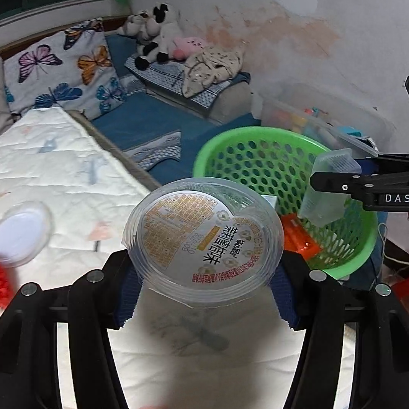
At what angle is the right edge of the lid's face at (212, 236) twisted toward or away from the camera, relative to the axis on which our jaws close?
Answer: away by 3°
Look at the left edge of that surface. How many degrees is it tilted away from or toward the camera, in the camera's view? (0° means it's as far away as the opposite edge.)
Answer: toward by 7°
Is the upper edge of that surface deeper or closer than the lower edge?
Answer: deeper
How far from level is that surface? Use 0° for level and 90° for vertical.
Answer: 2°
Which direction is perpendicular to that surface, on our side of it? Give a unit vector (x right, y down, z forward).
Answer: x=0.07, y=-0.68, z=-0.73
